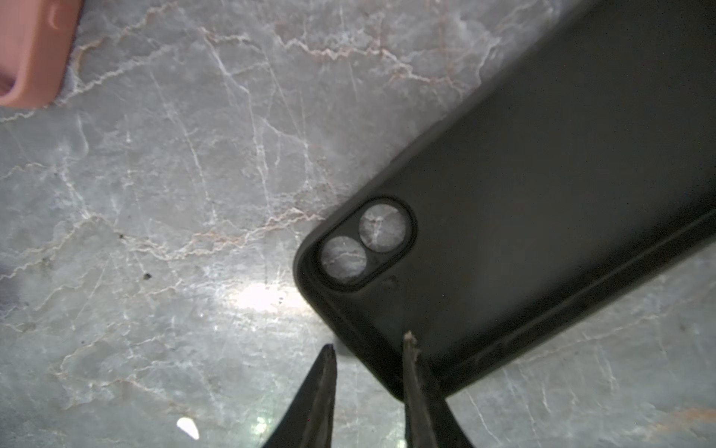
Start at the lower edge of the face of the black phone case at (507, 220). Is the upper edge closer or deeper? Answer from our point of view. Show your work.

Normal (right, down, forward): x=-0.13, y=0.25, z=-0.96
Result: Closer.

